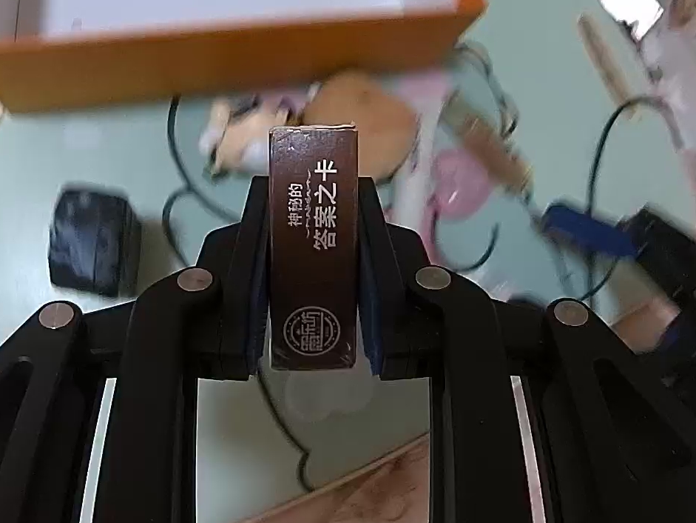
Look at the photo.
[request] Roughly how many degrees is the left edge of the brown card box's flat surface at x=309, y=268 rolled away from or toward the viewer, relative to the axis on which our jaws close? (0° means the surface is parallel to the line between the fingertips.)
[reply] 2° away from the viewer
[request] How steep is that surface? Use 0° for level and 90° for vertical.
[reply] 23°
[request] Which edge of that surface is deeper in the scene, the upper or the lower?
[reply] The lower edge
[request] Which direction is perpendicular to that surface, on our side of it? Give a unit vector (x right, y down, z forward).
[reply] (0.07, 0.21, -0.98)
